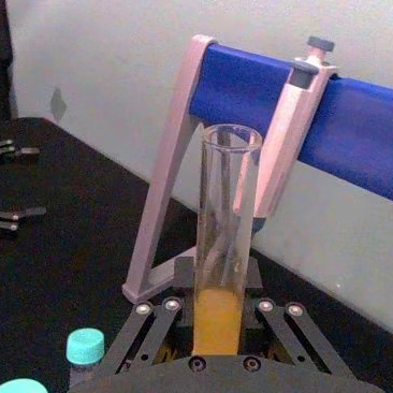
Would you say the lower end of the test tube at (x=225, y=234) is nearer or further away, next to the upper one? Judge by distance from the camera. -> further away
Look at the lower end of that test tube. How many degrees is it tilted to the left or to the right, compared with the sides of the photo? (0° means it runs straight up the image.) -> to the left by 7°
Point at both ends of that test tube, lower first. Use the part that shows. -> (x=209, y=356) and (x=238, y=125)
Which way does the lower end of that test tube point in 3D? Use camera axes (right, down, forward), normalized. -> (-0.08, 0.86, 0.51)
